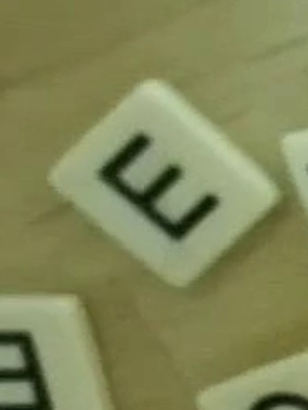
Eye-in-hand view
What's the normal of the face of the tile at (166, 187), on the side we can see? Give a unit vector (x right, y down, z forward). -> (-0.36, 0.19, -0.91)
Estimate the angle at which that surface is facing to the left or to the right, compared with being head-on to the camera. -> 21° to the left
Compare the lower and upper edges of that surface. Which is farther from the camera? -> the lower edge
